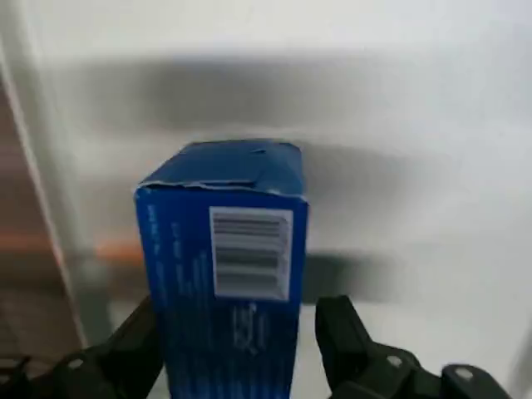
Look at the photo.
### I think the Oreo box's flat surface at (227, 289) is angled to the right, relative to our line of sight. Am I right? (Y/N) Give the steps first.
Normal (right, down, forward): (-0.10, 0.38, -0.92)
Result: N

